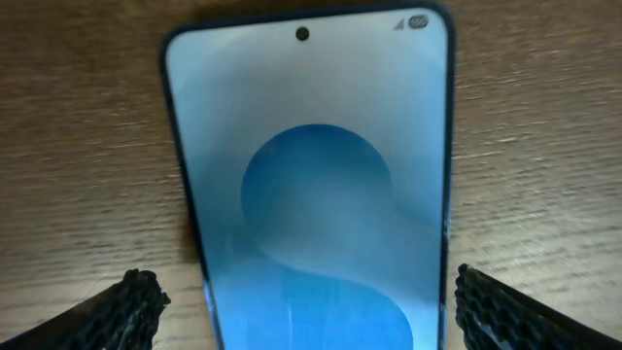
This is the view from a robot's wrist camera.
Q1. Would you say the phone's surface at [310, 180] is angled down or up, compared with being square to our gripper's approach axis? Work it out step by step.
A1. Normal (right, down, forward): (-0.01, 0.28, -0.96)
Fingers: (0.01, -0.44, 0.90)
Result: up

